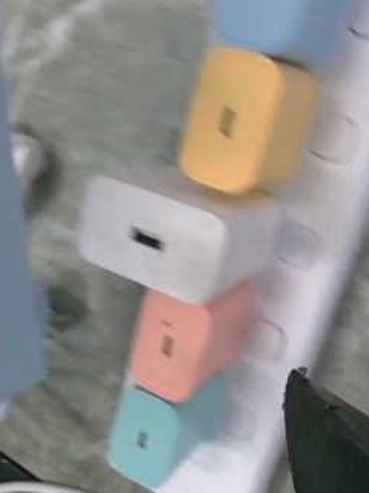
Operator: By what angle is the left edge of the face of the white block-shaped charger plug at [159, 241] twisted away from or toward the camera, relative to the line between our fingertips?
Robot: 29° away
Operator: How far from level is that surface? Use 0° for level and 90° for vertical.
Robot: 1°
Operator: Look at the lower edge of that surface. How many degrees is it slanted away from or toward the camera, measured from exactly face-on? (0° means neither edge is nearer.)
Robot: 9° away
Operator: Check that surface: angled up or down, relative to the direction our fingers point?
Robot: up
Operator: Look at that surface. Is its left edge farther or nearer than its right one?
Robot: farther
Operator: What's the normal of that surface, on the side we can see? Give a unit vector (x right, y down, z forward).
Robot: [-0.44, 0.14, -0.89]
